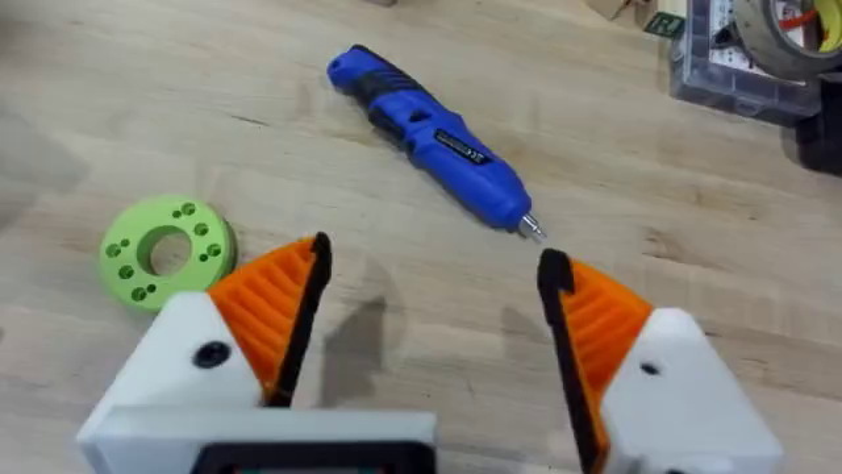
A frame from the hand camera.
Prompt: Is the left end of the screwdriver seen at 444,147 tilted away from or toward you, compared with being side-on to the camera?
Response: Away.

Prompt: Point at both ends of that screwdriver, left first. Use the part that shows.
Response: 342,48 and 540,241

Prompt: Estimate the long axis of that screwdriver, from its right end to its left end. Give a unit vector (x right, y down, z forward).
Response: (-0.69, -0.71, 0.14)

